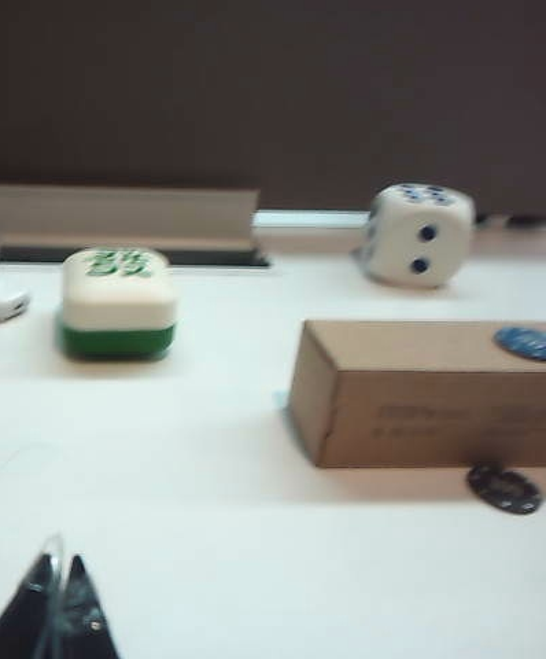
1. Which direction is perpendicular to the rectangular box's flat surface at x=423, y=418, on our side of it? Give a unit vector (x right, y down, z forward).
[0.26, 0.42, -0.87]
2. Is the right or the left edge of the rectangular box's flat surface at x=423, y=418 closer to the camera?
left
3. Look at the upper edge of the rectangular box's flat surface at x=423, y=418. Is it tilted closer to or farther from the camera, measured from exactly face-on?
closer
